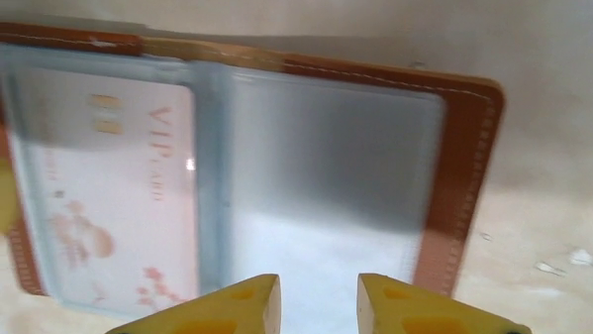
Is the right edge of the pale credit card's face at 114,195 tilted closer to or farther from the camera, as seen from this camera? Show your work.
Normal (right, down, forward): (-0.20, 0.39, -0.90)
Result: Closer

